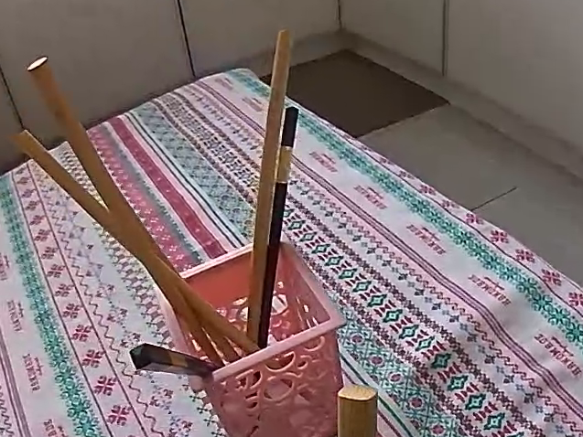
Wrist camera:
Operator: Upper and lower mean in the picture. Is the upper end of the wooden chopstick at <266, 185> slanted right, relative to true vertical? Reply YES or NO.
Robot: YES
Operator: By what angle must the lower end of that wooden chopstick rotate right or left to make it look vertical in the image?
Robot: turn it 7 degrees right
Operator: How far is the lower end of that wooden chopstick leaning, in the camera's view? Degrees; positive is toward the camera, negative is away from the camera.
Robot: -1
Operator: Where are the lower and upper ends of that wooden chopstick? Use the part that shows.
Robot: <251, 342> and <287, 29>
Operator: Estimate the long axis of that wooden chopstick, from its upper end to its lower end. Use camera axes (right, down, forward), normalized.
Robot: (-0.11, 0.99, 0.07)
